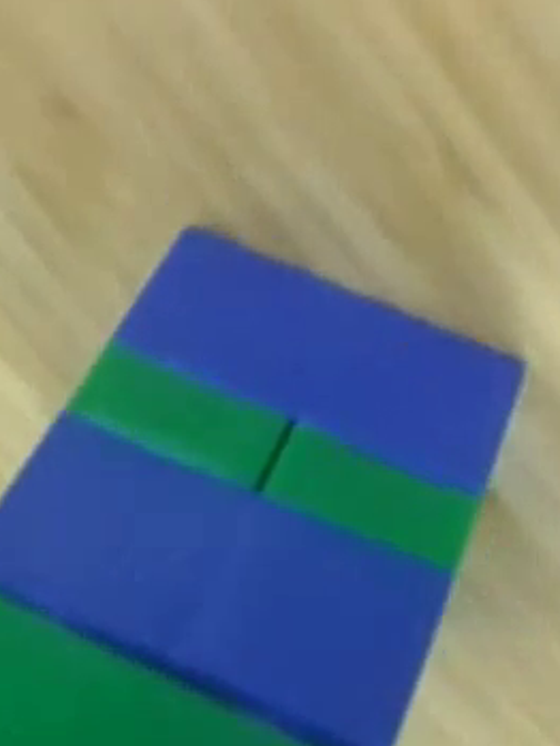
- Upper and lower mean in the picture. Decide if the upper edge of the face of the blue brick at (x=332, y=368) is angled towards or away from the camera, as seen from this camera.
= away from the camera
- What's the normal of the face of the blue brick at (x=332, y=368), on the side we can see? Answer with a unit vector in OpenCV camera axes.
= [0.24, -0.71, -0.66]
